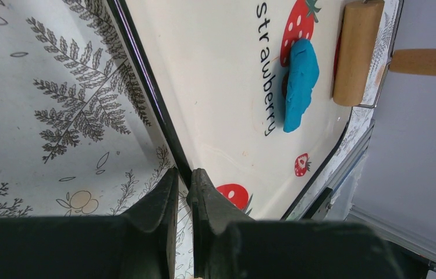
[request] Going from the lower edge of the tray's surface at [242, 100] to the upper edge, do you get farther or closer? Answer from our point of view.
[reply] closer
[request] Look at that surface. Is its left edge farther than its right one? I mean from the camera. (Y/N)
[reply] N
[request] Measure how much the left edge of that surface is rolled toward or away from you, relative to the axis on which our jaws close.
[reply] 41 deg toward
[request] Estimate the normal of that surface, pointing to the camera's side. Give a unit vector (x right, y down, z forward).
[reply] x=0.73, y=0.32, z=-0.60
